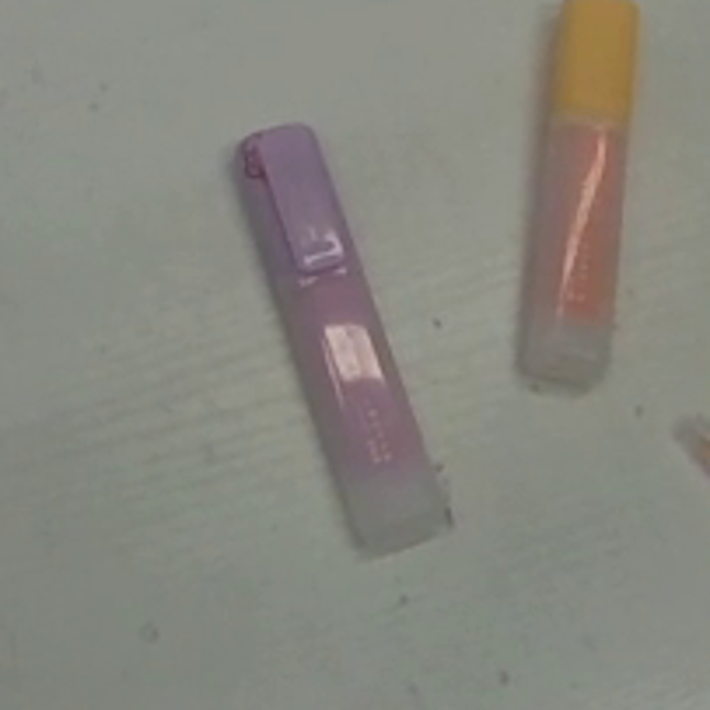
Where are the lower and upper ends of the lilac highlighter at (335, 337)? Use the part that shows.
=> (403, 548) and (269, 130)
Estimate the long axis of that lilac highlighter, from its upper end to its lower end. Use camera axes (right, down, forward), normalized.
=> [0.31, 0.95, -0.11]
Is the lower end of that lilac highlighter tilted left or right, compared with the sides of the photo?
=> right
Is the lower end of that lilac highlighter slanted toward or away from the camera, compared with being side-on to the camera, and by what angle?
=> toward by 8 deg
